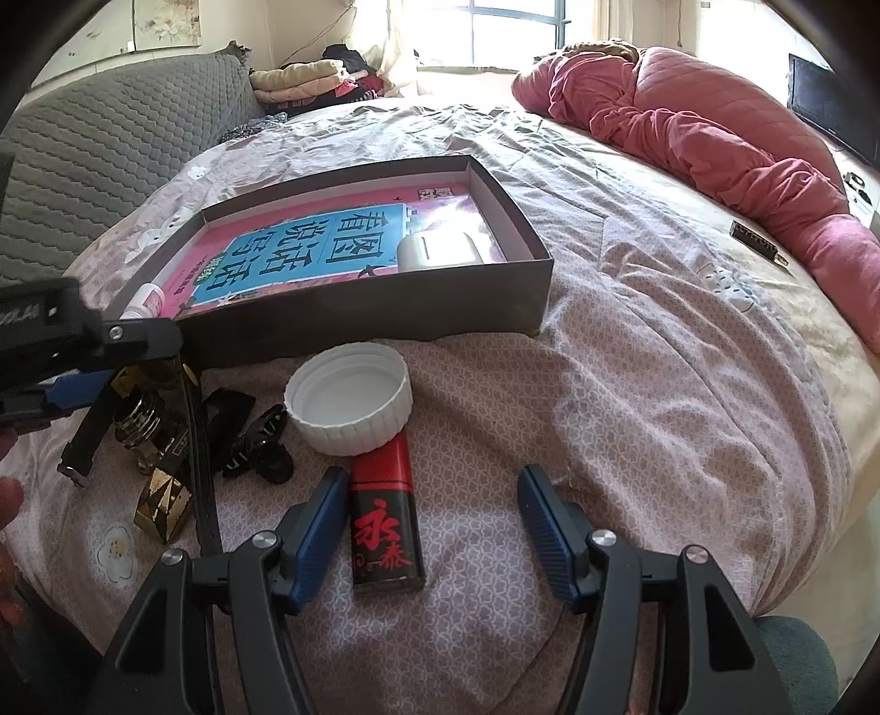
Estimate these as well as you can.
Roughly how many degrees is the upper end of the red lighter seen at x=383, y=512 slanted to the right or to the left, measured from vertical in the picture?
Left by 3 degrees
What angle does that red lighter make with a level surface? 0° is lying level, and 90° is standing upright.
5 degrees
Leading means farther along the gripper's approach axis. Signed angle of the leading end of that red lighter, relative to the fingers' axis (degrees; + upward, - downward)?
33
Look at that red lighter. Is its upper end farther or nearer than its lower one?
Farther
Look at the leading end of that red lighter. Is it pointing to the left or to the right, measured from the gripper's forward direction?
Left
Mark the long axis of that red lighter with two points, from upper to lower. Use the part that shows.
x=380, y=431 and x=388, y=591
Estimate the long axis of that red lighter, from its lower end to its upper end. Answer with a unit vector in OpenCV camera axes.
x=-0.12, y=-0.68, z=0.73
